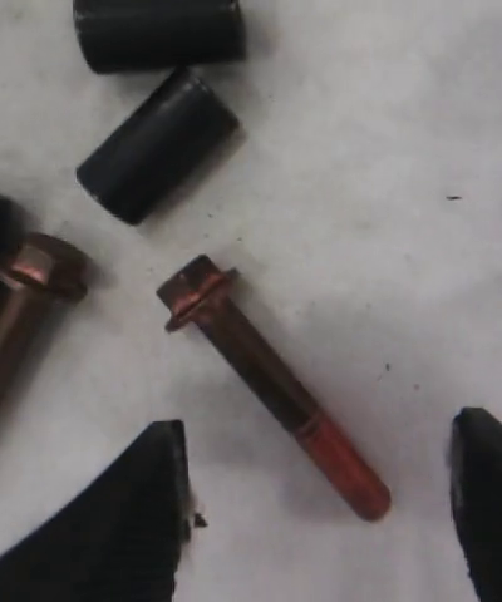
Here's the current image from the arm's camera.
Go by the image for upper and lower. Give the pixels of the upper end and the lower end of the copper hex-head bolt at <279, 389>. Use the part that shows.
<179, 271> and <384, 514>
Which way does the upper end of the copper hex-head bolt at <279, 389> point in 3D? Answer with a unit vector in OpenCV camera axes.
x=-0.64, y=-0.77, z=-0.07
